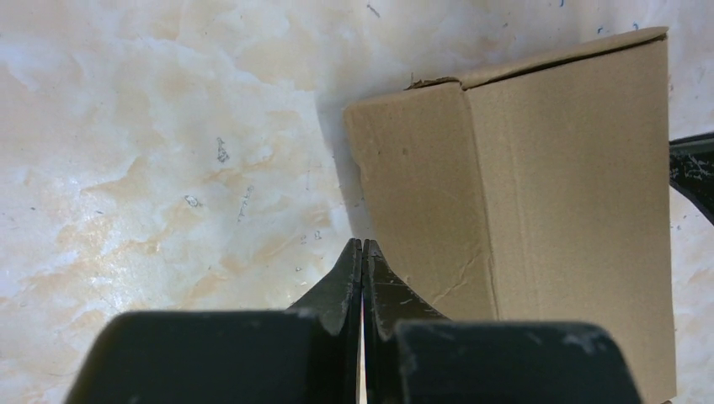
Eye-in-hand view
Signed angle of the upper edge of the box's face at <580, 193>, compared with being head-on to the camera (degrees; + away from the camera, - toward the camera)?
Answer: -12
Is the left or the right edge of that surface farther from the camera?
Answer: The right edge.
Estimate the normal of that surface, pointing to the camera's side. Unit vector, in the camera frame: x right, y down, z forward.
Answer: (0.25, 0.17, -0.95)
